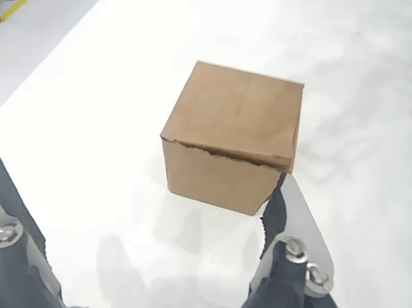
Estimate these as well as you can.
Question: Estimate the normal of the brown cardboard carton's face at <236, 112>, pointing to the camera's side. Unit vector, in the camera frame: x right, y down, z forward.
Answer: x=0.05, y=-0.56, z=-0.83

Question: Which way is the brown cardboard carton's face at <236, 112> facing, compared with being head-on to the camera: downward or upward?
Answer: Up

